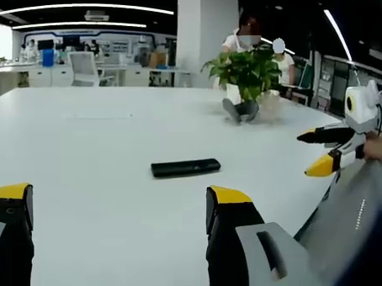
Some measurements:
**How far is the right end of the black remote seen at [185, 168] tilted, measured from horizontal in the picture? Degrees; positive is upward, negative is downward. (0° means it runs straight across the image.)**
6

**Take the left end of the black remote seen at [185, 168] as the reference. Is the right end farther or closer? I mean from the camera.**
Farther

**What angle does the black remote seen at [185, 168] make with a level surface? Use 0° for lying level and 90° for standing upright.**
0°

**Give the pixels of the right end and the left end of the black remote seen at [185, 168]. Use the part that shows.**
[220, 164] and [151, 170]

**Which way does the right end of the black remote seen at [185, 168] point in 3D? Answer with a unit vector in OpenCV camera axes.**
(0.91, -0.04, 0.41)

